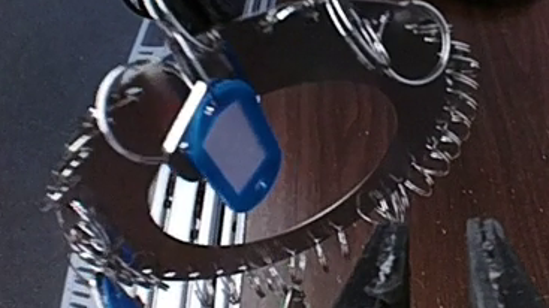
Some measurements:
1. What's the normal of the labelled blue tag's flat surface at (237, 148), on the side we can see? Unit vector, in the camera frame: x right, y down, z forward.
[0.72, 0.45, -0.53]
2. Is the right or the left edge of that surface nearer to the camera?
Left
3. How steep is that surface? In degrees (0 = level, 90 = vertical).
81 degrees
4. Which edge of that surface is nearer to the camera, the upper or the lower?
Upper
